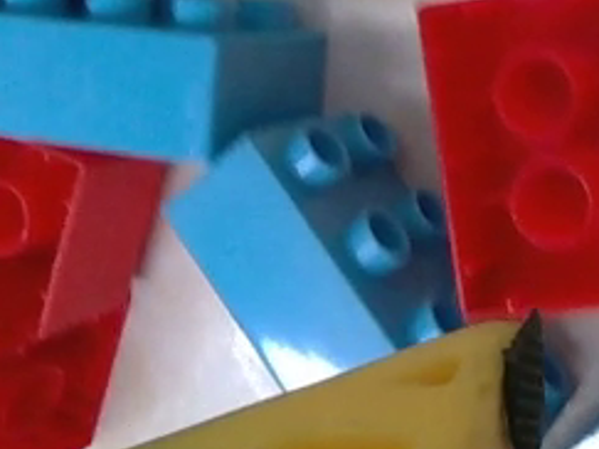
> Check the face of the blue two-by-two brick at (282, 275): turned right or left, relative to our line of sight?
left
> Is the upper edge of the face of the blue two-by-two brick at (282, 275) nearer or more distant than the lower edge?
nearer
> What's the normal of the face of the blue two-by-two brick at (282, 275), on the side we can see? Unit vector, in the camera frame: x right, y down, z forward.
x=-0.54, y=0.20, z=-0.82
